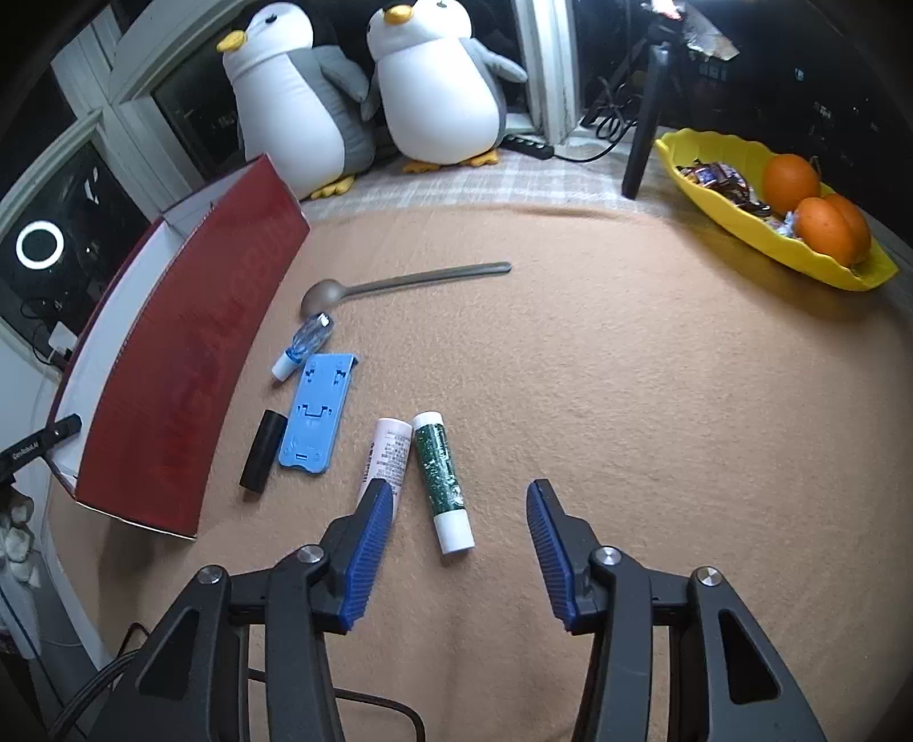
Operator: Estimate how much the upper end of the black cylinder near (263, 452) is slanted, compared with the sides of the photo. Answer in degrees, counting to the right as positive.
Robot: 19
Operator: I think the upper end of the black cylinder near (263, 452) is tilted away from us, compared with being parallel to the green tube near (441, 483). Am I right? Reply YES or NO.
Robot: NO
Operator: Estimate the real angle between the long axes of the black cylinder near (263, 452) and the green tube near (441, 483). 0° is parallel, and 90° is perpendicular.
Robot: 28°.
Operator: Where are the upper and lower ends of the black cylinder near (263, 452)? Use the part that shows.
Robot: (277, 412) and (250, 492)
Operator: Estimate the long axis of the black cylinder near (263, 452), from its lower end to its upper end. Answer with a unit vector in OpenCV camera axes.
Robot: [0.22, -0.86, 0.45]
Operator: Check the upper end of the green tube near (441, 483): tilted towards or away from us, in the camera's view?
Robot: Away.
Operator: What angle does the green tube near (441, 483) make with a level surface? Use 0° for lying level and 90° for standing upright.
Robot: 2°.
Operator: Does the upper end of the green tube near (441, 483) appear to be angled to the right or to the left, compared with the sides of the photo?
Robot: Left.
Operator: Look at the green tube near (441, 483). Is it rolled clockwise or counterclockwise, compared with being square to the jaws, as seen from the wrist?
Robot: CCW.
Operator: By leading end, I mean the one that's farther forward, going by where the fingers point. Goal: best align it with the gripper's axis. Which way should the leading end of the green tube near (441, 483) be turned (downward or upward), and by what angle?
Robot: Turn it down by 47°.
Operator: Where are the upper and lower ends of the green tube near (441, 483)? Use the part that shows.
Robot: (423, 412) and (460, 553)
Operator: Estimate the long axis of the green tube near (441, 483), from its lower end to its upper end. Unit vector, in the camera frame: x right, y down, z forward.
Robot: [-0.25, -0.82, 0.52]
